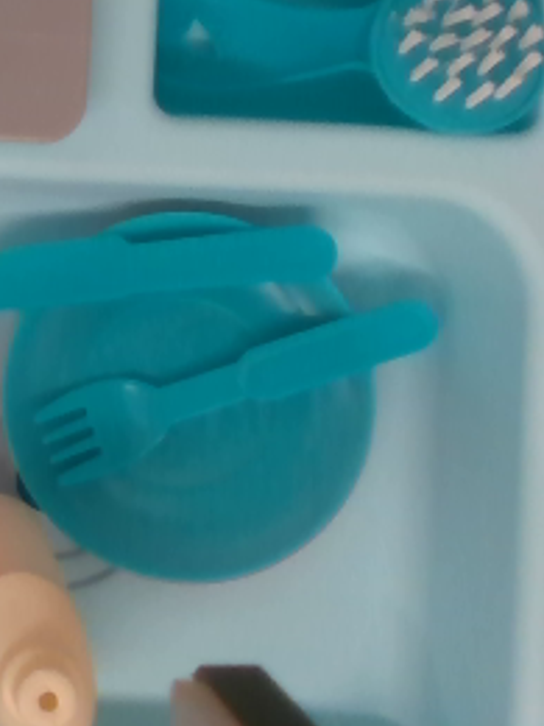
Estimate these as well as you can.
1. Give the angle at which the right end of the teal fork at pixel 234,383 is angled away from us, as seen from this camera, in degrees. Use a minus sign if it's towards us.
5
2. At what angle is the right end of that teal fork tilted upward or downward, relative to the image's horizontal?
Upward by 18 deg.
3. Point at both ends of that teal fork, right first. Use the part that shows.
436,316 and 43,446
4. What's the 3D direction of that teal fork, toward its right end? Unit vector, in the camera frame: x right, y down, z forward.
x=0.93, y=-0.34, z=0.11
